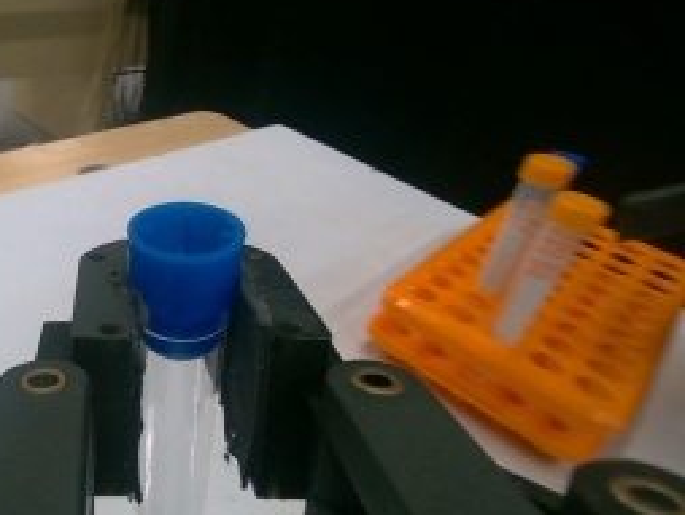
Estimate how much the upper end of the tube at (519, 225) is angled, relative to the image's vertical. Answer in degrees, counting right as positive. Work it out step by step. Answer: Ends: upper (557, 153); lower (483, 291)
Result: 28
